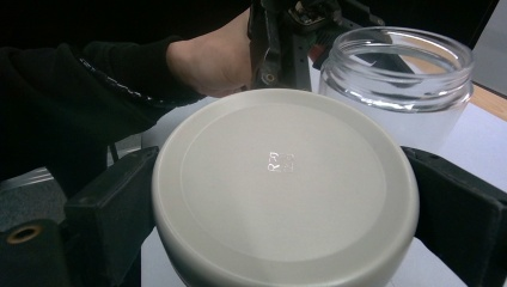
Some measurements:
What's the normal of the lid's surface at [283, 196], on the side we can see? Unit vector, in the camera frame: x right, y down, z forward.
x=0.00, y=-0.67, z=-0.74
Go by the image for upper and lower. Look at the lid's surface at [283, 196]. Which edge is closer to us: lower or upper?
Lower.
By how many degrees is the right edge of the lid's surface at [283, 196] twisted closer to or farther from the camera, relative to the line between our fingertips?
0°.
